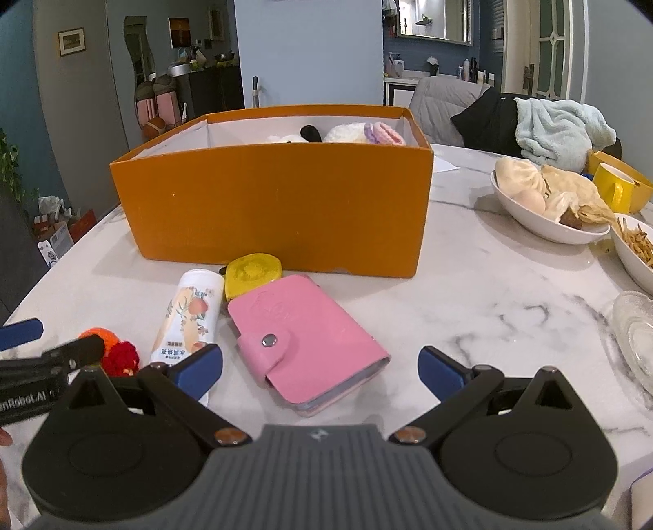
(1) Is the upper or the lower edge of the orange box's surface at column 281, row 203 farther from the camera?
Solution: lower
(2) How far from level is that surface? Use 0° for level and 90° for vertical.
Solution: 90 degrees
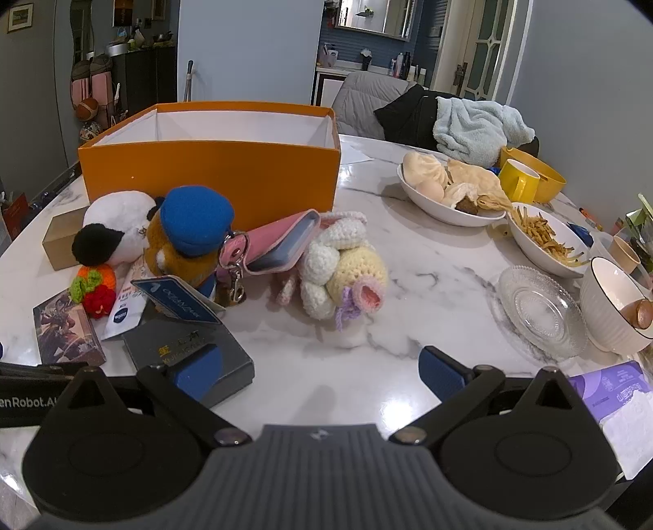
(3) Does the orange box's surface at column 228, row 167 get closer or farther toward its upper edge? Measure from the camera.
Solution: closer
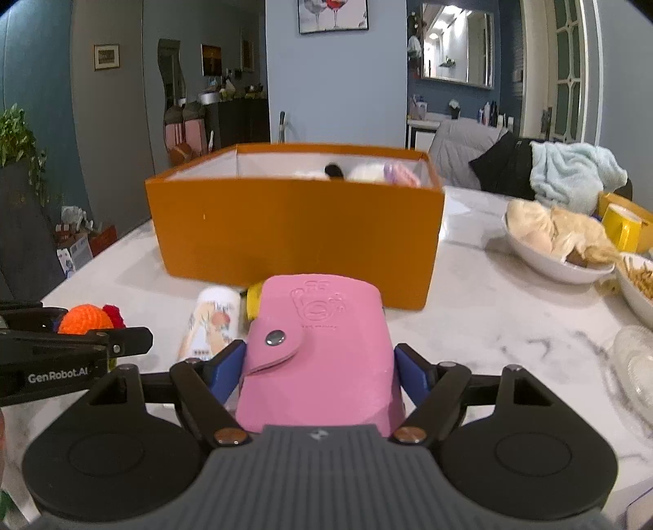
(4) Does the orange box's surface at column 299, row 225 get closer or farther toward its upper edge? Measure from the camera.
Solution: closer
